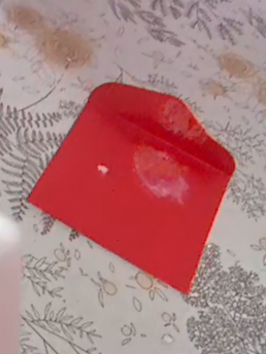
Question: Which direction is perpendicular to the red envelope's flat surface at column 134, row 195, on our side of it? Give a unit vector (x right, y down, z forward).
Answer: (0.35, -0.63, -0.69)

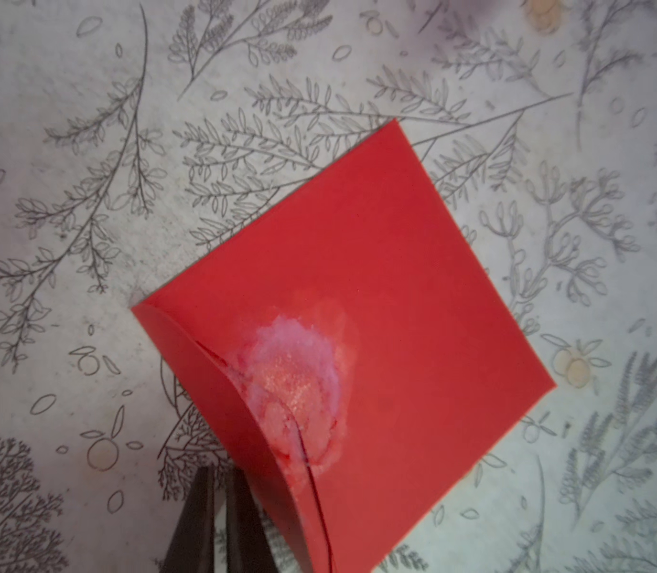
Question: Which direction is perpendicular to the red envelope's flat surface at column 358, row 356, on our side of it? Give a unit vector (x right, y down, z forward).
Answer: (0.44, -0.06, -0.90)

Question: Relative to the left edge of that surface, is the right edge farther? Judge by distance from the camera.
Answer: Yep.

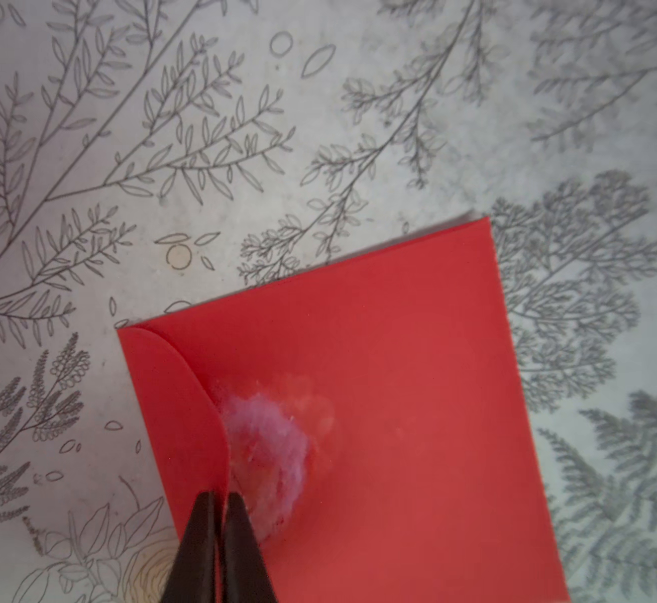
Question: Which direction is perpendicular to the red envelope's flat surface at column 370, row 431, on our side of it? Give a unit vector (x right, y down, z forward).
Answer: (0.26, 0.07, -0.96)

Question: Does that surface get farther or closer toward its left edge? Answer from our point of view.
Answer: Closer.

